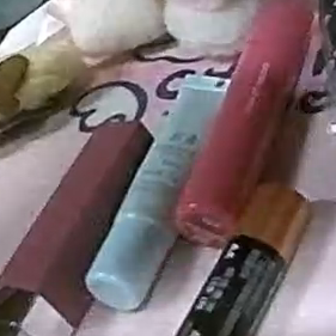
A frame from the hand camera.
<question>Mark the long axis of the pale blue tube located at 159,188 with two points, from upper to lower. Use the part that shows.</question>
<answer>209,68 and 108,308</answer>
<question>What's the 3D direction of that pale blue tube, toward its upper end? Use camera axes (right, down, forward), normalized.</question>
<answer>x=0.30, y=-0.70, z=0.65</answer>
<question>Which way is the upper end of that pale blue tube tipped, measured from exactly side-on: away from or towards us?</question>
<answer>Away from us</answer>
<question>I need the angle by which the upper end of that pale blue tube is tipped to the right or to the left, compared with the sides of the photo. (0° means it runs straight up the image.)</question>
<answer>23° to the right</answer>
